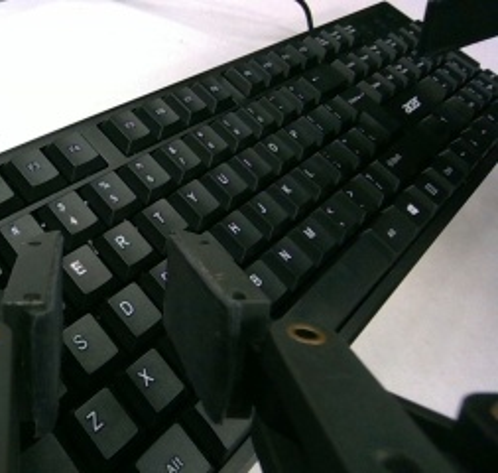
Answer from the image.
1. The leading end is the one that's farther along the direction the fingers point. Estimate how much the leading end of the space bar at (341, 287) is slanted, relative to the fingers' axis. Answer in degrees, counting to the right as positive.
53
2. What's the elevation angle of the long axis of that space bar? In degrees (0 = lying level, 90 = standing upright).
1 degree.
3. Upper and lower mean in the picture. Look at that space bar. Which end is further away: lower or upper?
The upper end.
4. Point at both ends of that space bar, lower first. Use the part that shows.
(300, 329) and (386, 241)
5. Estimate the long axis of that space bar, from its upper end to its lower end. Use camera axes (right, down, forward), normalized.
[-0.54, 0.43, -0.72]
